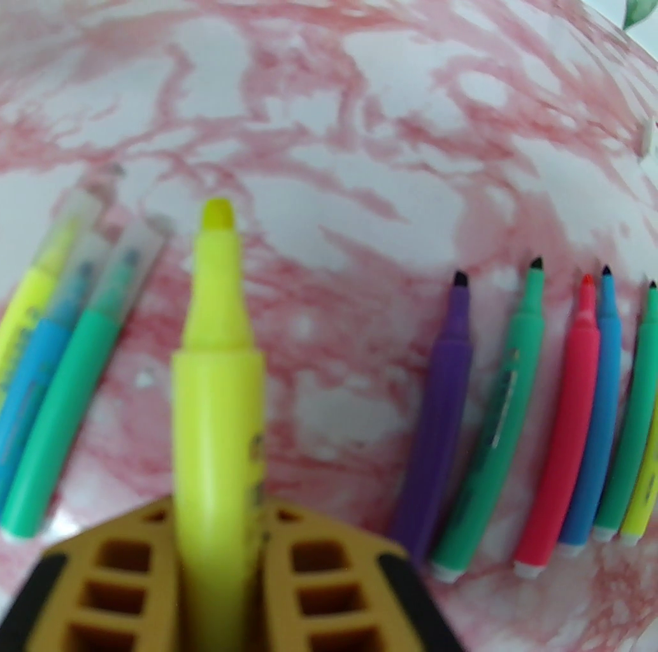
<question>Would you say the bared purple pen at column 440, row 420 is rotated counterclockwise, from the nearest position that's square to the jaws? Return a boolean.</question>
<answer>false</answer>
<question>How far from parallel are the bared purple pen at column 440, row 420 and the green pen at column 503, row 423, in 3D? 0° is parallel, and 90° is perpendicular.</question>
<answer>7 deg</answer>
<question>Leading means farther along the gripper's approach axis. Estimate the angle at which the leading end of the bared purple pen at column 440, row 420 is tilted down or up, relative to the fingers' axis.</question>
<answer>up by 51 deg</answer>
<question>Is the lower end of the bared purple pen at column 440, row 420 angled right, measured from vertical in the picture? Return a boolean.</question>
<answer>false</answer>
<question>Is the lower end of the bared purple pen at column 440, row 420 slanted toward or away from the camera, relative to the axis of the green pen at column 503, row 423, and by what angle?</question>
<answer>away by 4 deg</answer>
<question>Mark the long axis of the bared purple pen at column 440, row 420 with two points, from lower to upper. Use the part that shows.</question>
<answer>column 398, row 563 and column 461, row 271</answer>
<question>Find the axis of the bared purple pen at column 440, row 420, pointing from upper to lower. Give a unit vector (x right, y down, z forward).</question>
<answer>(-0.20, 0.96, -0.21)</answer>
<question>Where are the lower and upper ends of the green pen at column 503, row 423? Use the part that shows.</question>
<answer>column 440, row 580 and column 534, row 256</answer>
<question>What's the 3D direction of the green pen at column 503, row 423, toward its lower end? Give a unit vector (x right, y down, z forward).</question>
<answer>(-0.32, 0.92, -0.23)</answer>
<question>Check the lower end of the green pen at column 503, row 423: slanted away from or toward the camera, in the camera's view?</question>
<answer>toward</answer>
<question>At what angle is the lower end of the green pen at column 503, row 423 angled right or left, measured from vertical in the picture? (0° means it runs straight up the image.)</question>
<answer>left by 16 deg</answer>
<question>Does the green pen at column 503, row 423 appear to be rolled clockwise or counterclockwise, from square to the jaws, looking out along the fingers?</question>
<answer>clockwise</answer>
